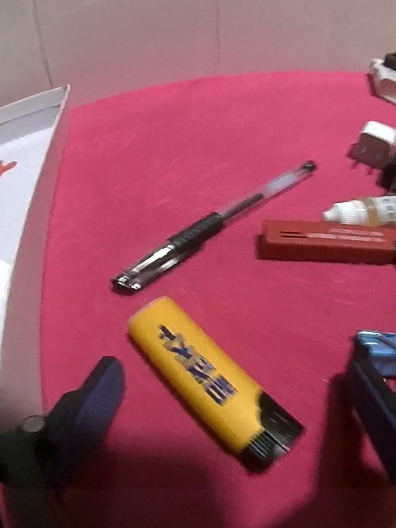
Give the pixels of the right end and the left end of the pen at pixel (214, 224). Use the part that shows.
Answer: (315, 163) and (116, 291)
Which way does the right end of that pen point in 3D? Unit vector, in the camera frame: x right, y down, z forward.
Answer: x=0.75, y=-0.54, z=0.38
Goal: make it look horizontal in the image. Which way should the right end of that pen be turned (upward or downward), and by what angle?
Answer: turn it 33° down
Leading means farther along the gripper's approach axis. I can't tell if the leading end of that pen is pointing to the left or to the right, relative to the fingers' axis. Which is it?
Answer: right
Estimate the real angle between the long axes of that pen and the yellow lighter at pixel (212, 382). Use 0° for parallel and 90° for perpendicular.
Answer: 87°
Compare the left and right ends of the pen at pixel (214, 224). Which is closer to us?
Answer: left
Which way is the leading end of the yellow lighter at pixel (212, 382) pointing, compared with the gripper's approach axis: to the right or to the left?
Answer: left
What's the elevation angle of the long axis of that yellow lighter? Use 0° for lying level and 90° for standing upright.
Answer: 0°
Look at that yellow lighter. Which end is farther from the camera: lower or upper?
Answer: upper
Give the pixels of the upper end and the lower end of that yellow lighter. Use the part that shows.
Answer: (146, 304) and (282, 456)
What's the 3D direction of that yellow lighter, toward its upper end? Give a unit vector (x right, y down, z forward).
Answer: x=-0.61, y=-0.59, z=0.53
